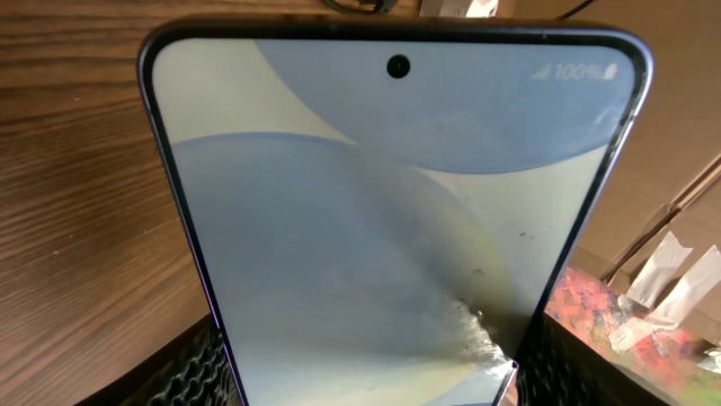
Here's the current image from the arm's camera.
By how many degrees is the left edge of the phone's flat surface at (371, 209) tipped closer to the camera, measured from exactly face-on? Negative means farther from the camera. 2
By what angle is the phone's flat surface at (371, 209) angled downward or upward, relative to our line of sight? 34 degrees downward
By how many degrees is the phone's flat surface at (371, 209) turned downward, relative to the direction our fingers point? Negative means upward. 7
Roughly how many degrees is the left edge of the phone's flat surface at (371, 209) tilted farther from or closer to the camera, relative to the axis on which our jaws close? 0 degrees
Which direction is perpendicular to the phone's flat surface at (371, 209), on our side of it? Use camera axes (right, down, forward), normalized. (0.00, 0.54, -0.84)
